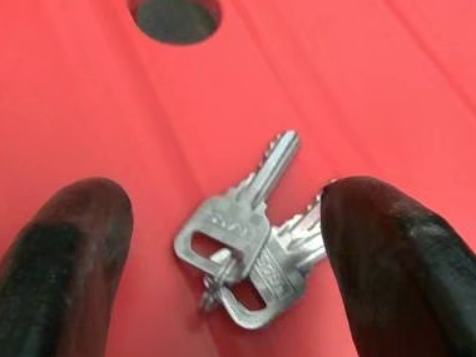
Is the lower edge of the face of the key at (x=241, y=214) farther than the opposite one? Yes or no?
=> No.
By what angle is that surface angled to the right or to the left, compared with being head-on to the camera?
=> 4° to the right.
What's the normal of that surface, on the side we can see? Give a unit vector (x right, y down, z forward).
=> [0.05, -0.56, -0.83]
